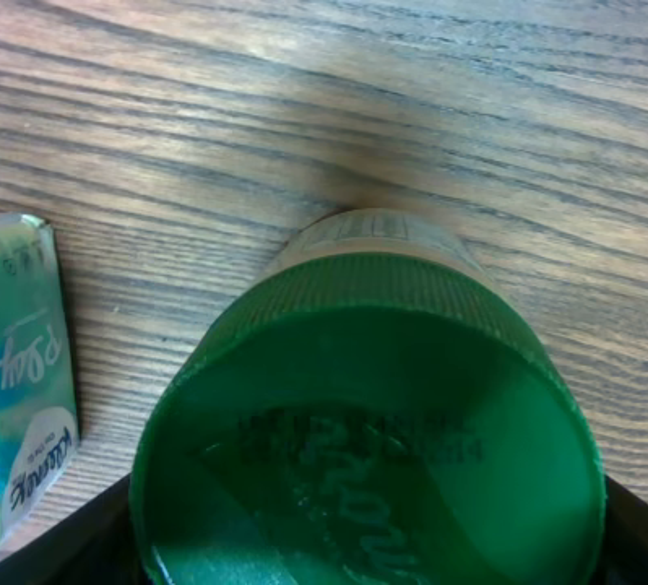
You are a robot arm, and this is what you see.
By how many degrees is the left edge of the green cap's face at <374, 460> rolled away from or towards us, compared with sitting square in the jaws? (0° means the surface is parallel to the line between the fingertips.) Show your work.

Normal (right, down, forward): x=-0.07, y=0.23, z=-0.97
Line between the fingertips: x=0.99, y=0.01, z=-0.12
Result: 3 deg towards us

